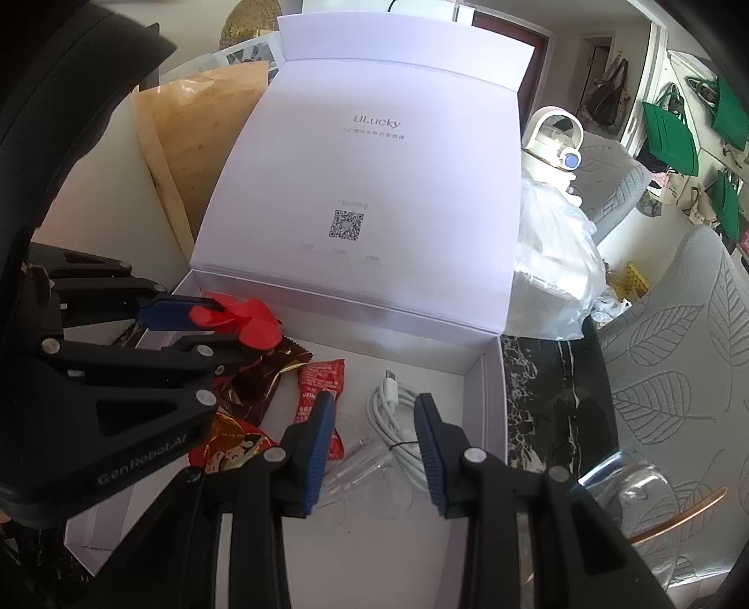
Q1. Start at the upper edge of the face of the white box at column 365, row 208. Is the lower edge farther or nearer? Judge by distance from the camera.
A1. Nearer

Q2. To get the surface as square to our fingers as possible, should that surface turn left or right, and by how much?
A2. Turn it right by 3°

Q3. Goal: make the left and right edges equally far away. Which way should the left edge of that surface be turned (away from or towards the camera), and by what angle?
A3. Turn it towards the camera by 4°

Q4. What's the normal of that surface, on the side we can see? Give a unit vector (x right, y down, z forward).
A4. [-0.04, -0.09, -1.00]

